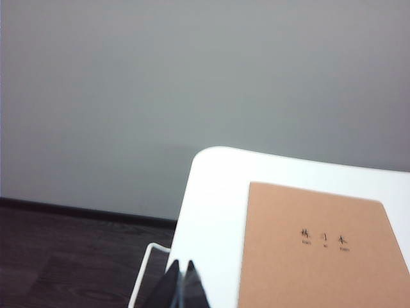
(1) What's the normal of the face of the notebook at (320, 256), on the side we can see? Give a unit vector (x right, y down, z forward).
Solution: [0.04, -0.80, -0.60]
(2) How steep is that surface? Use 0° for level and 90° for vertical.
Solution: 0 degrees.
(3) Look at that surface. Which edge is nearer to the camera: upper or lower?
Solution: The lower edge.
